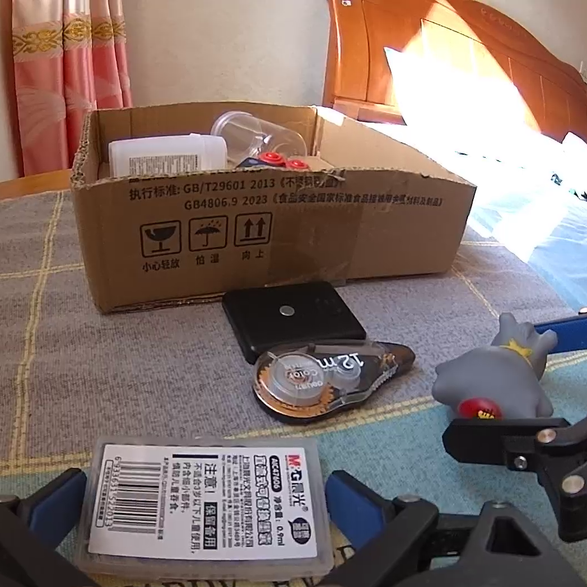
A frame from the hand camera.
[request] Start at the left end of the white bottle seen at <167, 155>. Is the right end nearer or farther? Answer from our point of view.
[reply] farther
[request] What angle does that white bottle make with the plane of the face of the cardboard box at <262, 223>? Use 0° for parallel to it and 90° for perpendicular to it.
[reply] 1°
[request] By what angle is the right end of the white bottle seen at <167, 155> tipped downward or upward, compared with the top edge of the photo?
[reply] up by 6°
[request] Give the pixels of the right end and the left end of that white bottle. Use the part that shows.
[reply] <226, 151> and <109, 162>
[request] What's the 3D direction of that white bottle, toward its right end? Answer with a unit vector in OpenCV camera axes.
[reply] (0.90, -0.13, 0.42)
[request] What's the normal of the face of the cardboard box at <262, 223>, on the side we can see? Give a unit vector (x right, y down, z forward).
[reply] (0.39, 0.57, -0.72)
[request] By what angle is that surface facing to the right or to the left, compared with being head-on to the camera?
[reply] right by 23°
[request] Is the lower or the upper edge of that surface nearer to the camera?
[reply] upper
